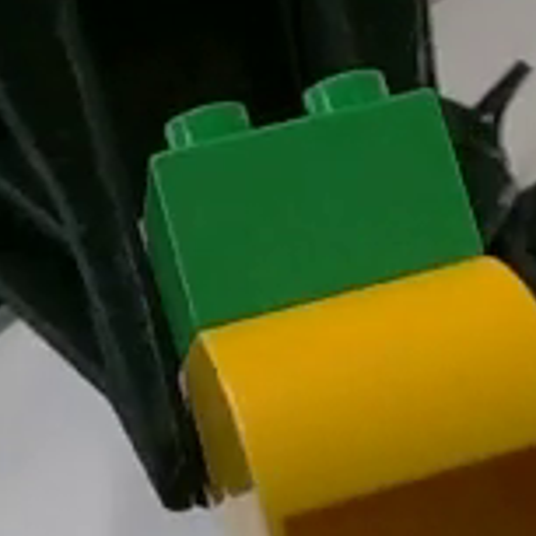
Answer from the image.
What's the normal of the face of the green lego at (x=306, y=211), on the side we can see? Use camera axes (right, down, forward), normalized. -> x=0.12, y=-0.16, z=-0.98
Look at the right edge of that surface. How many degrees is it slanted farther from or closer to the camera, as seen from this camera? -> 9° farther
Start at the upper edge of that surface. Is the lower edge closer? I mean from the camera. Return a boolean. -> True
